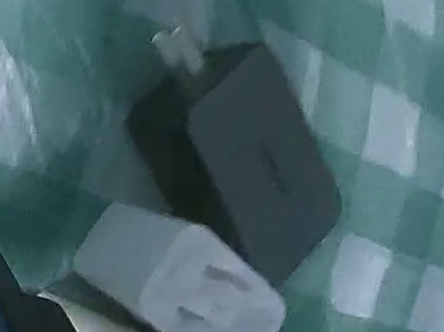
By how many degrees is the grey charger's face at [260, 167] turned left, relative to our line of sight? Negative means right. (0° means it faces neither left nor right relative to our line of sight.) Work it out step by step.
Normal (right, down, forward): [0.58, 0.04, -0.81]
Result: -39
